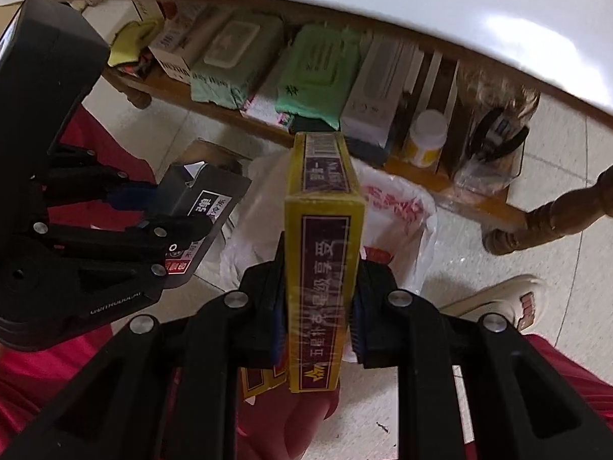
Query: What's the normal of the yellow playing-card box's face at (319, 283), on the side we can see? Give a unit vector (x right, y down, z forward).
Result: (-0.03, 0.56, -0.83)
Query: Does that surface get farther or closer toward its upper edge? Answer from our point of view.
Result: Closer
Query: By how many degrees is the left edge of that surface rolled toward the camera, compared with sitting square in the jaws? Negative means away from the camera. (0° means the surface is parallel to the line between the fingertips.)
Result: 0
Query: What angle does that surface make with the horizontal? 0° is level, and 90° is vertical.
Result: 42 deg
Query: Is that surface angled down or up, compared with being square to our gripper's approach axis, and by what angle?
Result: Down by 7 deg
